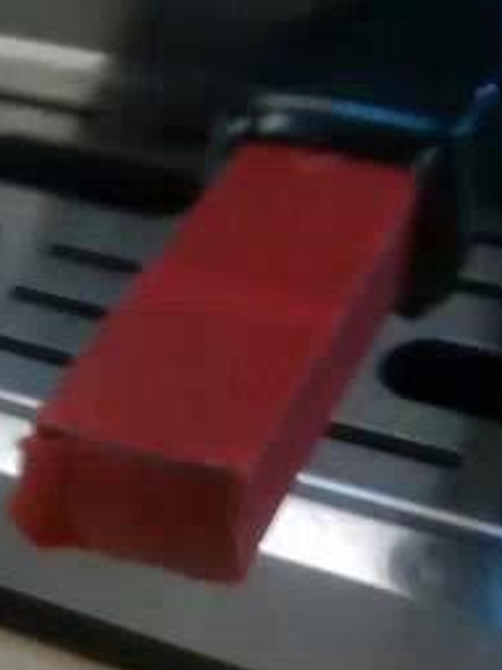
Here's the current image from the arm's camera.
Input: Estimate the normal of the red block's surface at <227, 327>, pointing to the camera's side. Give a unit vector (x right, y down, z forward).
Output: (0.00, -0.77, -0.64)
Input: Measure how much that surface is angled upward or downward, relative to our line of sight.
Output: 51 degrees upward.
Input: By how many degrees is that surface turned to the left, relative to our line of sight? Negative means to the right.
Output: 1
